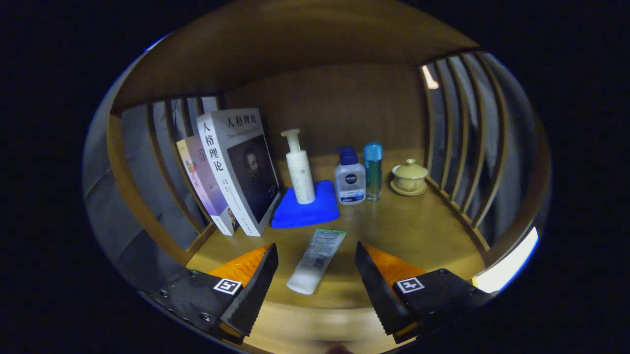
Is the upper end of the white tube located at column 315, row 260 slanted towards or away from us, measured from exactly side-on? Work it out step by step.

Ends: upper column 332, row 226; lower column 297, row 292
Axis, lower to upper (right, down, forward): x=0.37, y=-0.47, z=0.80
Result: Away.

